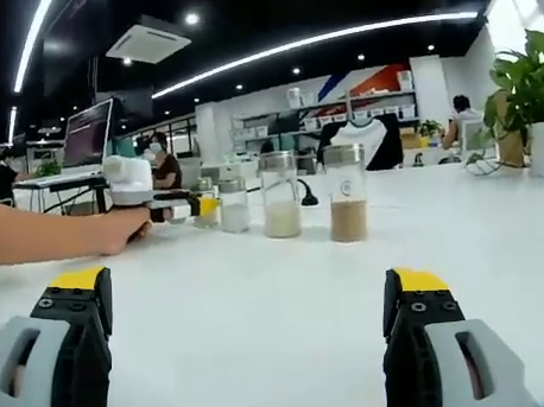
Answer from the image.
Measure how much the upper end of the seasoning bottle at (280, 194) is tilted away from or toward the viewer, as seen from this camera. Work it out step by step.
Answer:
Ends: upper (275, 151); lower (283, 237)
Axis, lower to upper (right, down, forward): [-0.09, -0.98, -0.17]
Result: Toward the viewer by 8°.
